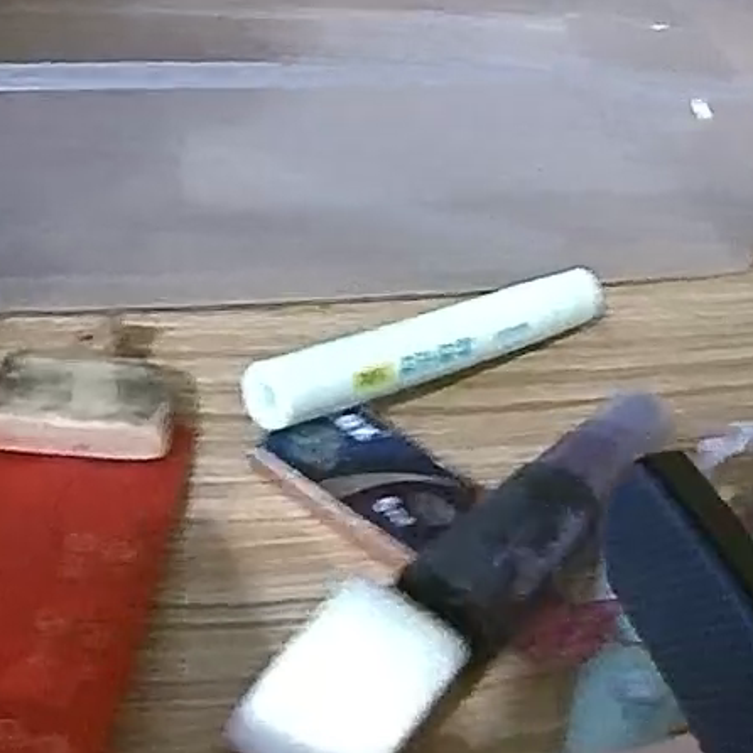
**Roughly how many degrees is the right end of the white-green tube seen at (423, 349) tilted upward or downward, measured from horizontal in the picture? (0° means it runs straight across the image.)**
upward by 18 degrees

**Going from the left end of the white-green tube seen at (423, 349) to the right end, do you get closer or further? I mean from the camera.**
further

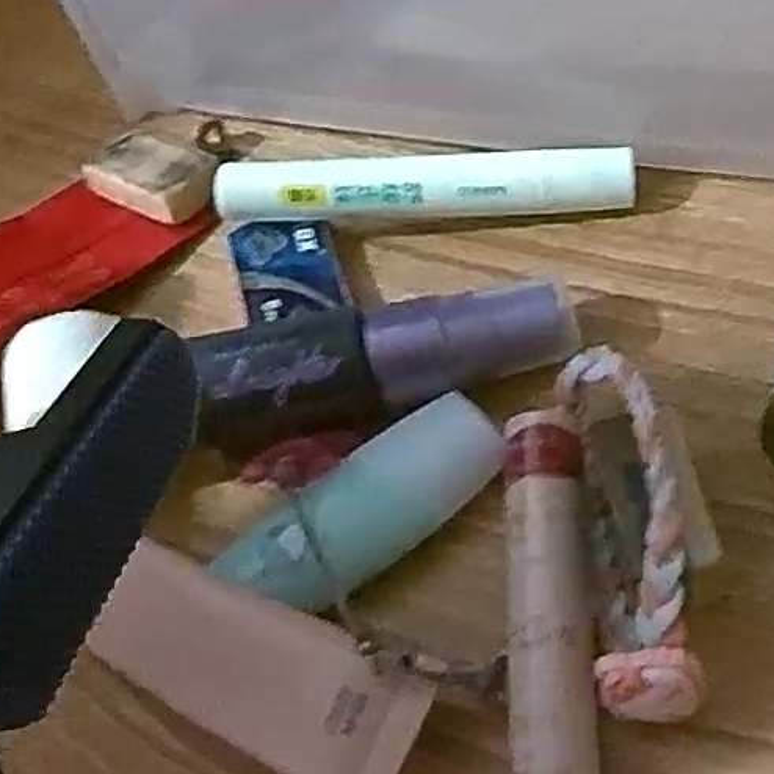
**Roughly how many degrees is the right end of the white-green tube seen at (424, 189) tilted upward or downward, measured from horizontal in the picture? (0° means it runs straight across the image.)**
upward by 1 degree

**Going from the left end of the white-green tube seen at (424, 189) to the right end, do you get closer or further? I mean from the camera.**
closer

